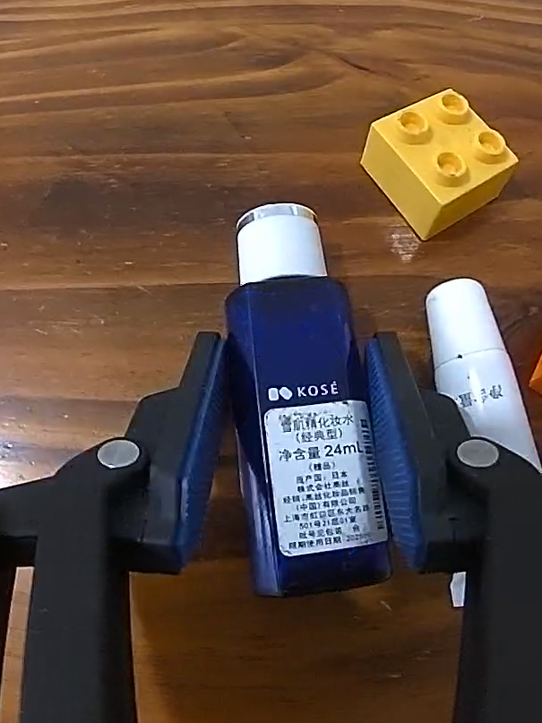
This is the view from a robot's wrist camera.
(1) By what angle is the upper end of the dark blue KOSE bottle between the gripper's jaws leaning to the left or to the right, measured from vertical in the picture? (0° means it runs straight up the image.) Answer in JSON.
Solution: {"direction": "left", "degrees": 8}
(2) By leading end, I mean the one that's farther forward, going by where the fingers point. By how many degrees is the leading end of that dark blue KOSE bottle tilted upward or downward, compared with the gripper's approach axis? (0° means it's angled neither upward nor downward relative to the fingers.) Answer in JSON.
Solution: {"direction": "up", "degrees": 39}
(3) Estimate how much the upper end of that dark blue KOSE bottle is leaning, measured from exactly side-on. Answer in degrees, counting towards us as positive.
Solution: -17
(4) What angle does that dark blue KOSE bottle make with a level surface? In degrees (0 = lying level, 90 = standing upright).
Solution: 4°
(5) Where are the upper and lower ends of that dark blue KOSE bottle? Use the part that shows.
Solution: (271,204) and (326,591)
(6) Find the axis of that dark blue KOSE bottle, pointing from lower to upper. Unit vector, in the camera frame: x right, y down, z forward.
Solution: [-0.11, -0.94, 0.33]
